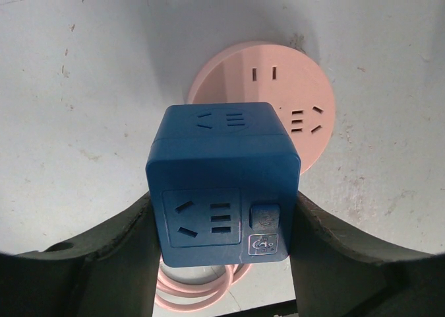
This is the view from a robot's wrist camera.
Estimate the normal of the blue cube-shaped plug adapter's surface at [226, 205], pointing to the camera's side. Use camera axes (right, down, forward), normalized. (0.04, 0.43, -0.90)
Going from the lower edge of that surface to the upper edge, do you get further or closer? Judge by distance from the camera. closer
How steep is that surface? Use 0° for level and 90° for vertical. 5 degrees
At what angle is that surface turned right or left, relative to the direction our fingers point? right by 4 degrees
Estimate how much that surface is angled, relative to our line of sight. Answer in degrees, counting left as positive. -4
